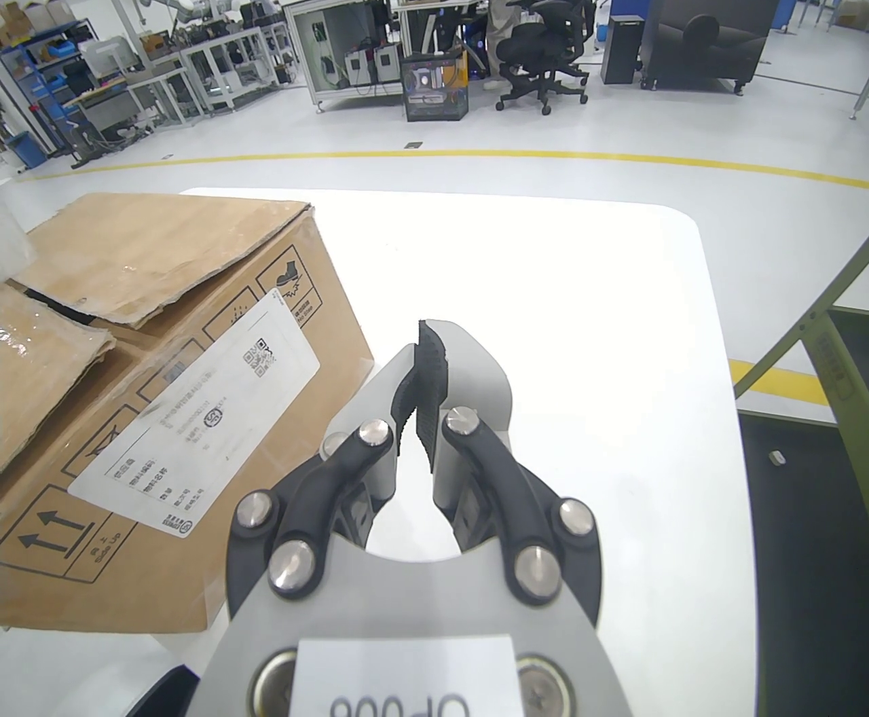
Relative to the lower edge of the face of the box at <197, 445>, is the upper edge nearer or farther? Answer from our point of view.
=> Nearer
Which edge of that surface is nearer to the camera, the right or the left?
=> Left
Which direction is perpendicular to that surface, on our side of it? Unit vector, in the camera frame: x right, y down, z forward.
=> x=0.91, y=0.25, z=-0.34
